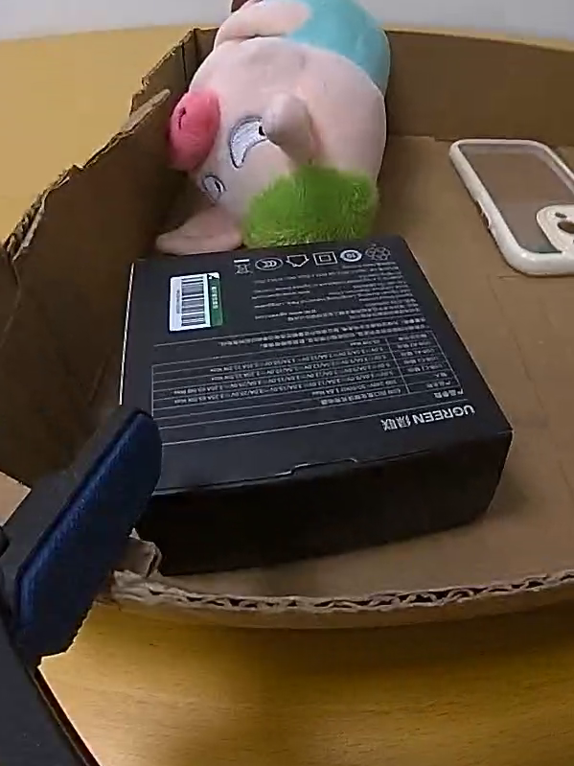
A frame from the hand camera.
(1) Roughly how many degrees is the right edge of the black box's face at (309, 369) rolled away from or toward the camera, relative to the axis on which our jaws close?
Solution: Away by 4 degrees.
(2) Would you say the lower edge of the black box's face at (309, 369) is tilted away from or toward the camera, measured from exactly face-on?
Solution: Toward.
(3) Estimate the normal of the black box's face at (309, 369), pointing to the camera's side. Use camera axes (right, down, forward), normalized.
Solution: x=-0.04, y=-0.68, z=-0.73
